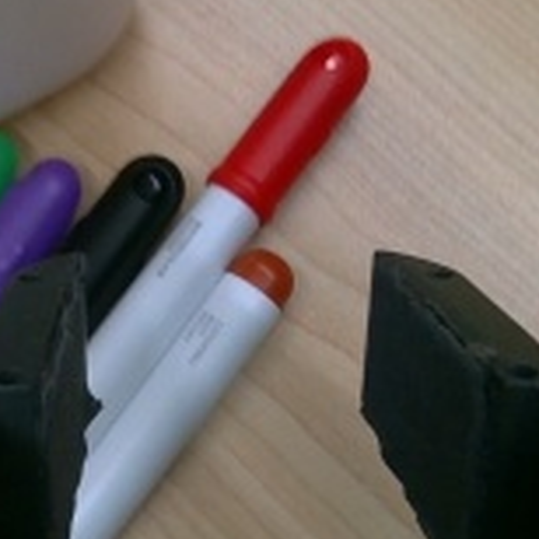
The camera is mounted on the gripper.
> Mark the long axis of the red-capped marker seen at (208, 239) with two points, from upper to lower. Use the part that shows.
(353, 42) and (68, 430)
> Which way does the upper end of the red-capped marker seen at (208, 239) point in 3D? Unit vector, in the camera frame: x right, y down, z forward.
[0.57, -0.80, 0.20]
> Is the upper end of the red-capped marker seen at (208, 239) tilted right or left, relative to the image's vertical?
Right.
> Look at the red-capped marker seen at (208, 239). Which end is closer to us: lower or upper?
The lower end.
